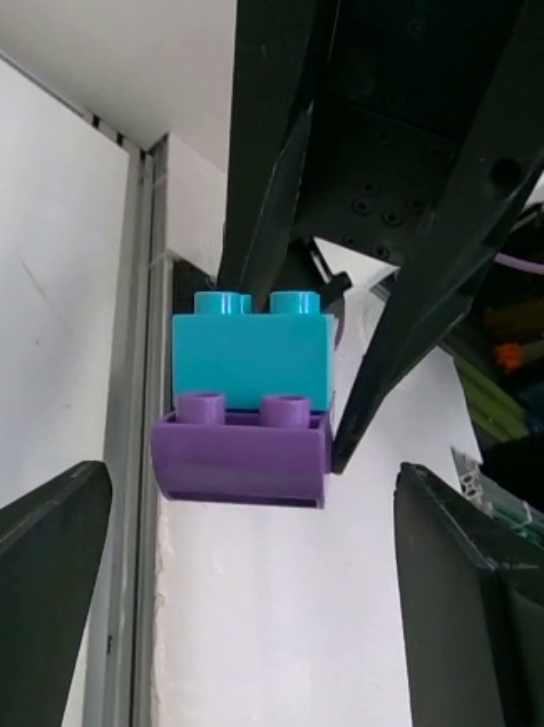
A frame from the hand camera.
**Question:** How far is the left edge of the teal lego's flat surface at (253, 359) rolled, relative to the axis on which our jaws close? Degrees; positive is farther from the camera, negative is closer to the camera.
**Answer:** 6

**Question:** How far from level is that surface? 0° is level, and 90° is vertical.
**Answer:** 68 deg

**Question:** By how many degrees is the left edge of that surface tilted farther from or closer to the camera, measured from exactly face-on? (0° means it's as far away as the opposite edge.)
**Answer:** Farther from the camera by 7 deg

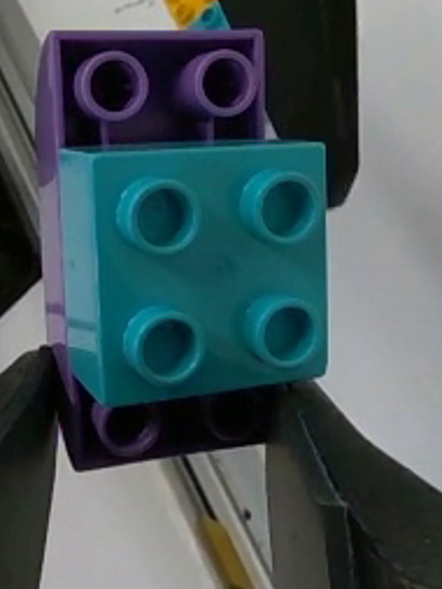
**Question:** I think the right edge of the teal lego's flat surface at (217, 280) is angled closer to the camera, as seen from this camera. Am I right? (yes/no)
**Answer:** No

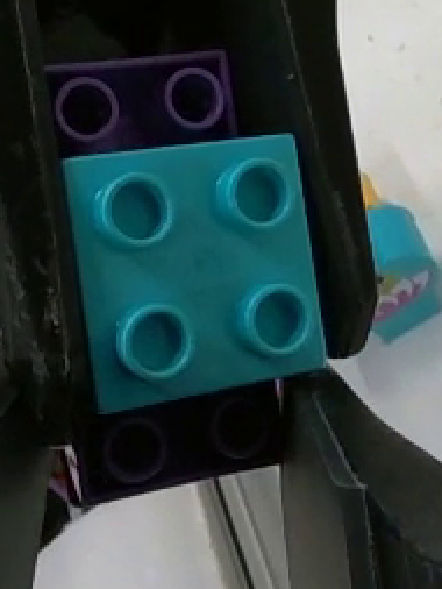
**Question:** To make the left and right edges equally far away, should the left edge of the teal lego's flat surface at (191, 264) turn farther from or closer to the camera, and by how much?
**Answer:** Turn it farther from the camera by 16 deg

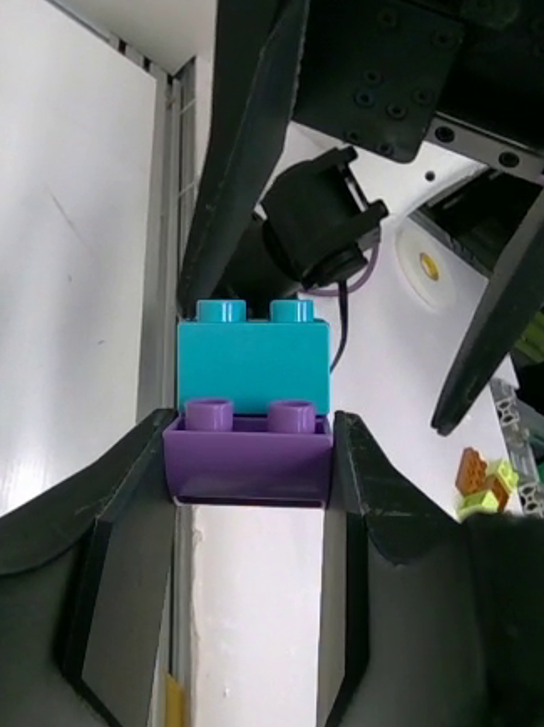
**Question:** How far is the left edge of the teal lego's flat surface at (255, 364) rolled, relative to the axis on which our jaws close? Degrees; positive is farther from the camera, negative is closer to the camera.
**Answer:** 3

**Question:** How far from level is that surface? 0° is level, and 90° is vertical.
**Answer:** 57 deg

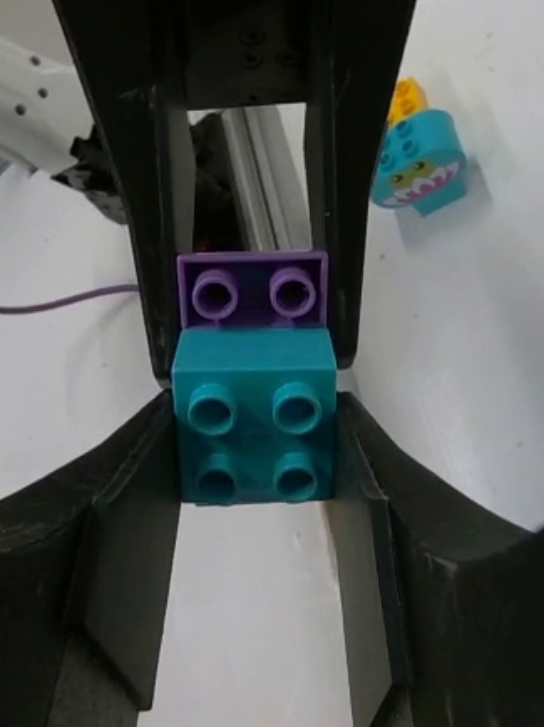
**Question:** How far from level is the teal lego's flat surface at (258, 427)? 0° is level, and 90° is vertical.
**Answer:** 56 deg

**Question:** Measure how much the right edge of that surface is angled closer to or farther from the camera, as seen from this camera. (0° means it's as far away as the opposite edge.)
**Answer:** Farther from the camera by 1 deg

